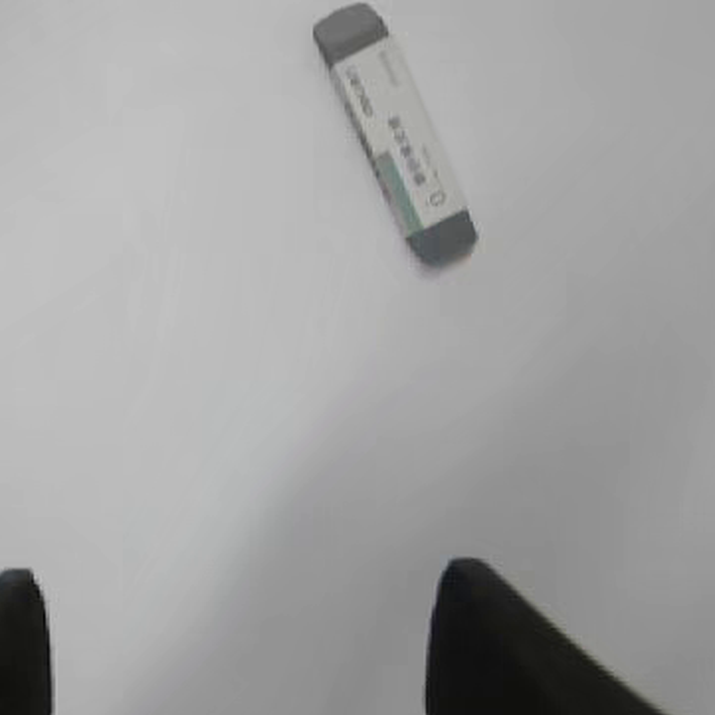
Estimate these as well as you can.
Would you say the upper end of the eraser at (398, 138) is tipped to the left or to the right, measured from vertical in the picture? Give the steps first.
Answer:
Ends: upper (339, 9); lower (454, 258)
Result: left
